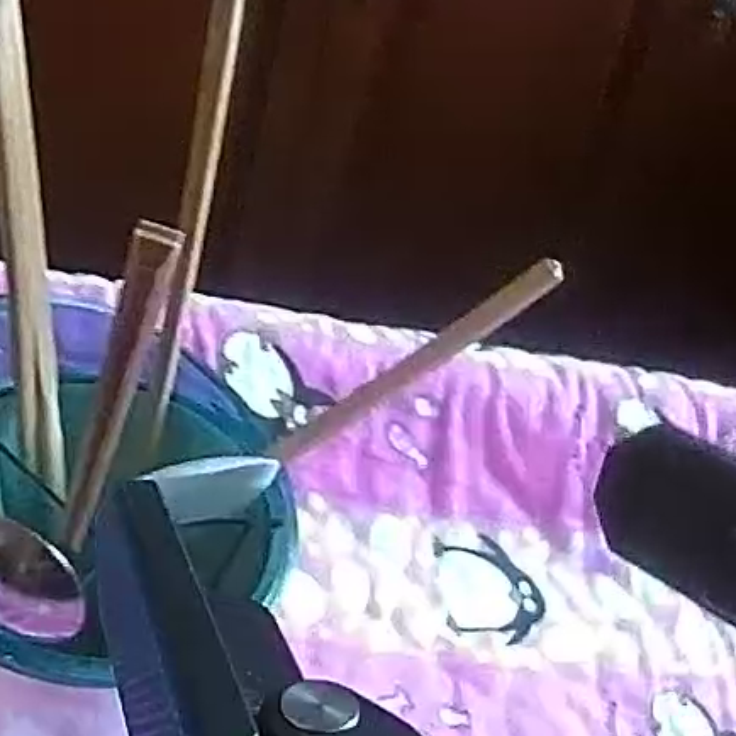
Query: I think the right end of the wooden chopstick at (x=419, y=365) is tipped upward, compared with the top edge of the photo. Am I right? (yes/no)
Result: Yes
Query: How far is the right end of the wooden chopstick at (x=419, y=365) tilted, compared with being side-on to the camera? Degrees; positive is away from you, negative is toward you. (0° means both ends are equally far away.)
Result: -24
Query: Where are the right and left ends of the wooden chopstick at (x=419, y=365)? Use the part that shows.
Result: (x=561, y=265) and (x=274, y=459)
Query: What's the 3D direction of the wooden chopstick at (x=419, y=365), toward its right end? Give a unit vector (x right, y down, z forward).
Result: x=0.75, y=-0.49, z=-0.44
